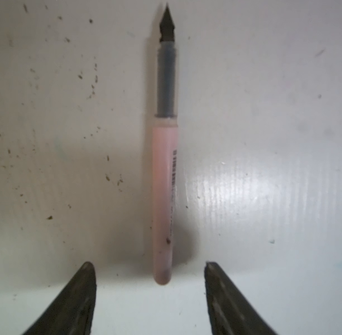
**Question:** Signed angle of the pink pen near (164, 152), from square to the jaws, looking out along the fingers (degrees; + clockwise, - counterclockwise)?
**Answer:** 0

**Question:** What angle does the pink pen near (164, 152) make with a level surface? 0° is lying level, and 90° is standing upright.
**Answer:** 1 degree.

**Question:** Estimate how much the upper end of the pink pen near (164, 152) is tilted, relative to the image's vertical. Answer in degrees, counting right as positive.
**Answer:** 1

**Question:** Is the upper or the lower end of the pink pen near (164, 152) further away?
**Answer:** The lower end.

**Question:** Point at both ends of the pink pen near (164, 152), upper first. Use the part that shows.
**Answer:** (167, 5) and (161, 284)

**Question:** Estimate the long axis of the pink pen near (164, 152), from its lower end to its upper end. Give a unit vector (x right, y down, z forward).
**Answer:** (0.03, -0.96, -0.27)

